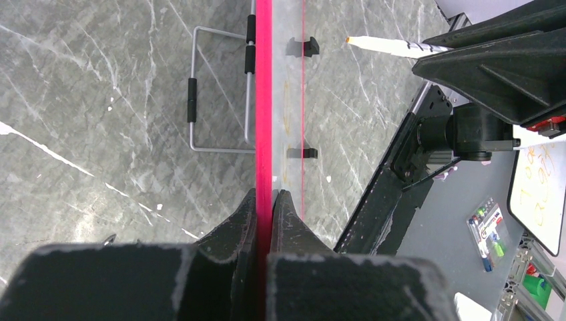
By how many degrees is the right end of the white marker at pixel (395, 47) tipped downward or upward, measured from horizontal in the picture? 7° down.
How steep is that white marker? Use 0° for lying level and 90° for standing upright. 33°.
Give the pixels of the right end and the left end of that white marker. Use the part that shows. (449, 54) and (346, 40)
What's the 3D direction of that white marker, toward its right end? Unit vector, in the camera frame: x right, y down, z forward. (0.98, 0.17, -0.11)
